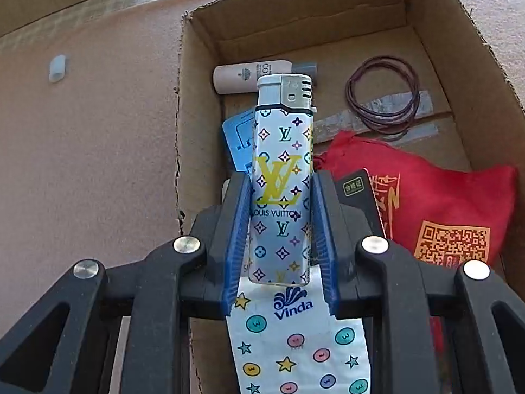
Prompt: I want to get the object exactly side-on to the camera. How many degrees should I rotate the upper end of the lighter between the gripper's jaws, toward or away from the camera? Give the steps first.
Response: Ends: upper column 284, row 74; lower column 280, row 283
Axis, lower to upper (right, down, forward): x=0.03, y=-1.00, z=0.02
Result: turn it toward the camera by 5 degrees

